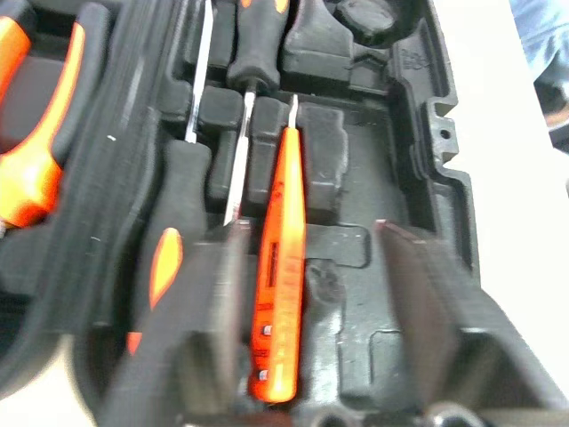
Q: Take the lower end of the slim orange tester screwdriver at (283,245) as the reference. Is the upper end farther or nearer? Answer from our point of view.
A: farther
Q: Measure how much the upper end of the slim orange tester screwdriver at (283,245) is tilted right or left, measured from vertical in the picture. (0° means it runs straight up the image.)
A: 4° right
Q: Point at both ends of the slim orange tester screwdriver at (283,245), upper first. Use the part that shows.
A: (293,96) and (271,404)
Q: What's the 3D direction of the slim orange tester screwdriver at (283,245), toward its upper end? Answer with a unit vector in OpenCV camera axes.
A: (0.07, -0.91, 0.41)
